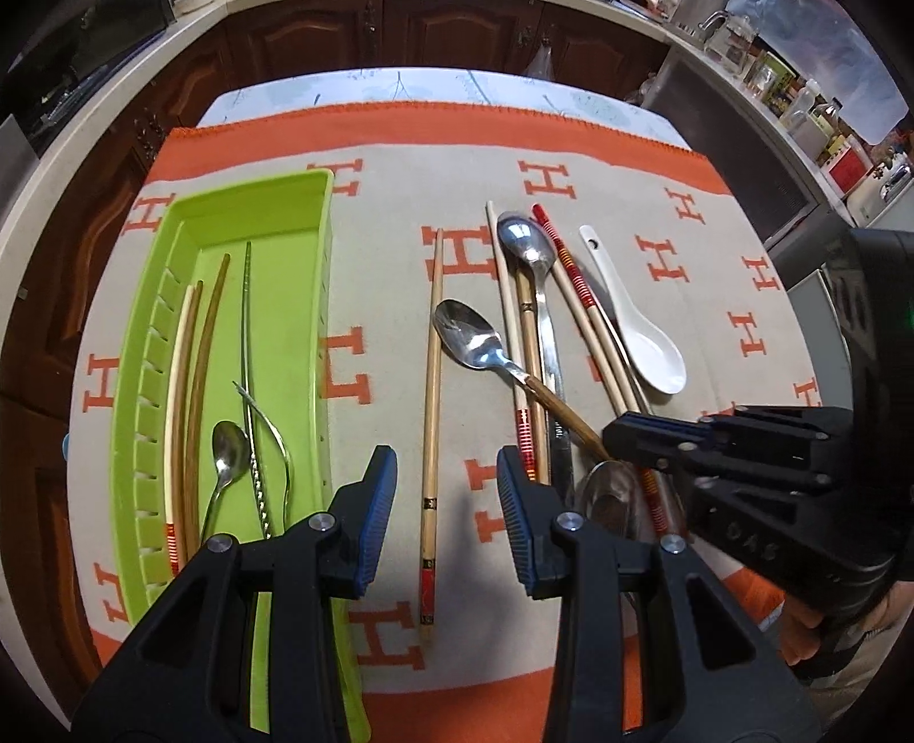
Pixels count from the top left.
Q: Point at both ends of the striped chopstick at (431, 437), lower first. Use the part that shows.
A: (426, 641) and (439, 229)
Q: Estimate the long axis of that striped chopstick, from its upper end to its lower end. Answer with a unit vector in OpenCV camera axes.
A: [-0.01, 0.94, -0.33]
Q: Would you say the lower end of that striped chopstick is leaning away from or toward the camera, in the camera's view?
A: toward
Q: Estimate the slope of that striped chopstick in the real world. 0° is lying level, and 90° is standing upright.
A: 1 deg
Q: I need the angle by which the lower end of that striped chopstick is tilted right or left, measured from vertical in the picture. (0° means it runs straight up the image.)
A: 2 deg left
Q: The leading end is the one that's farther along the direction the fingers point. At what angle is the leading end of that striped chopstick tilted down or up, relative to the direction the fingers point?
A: 53 deg up
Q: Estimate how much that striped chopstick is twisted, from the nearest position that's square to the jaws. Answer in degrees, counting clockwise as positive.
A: 1
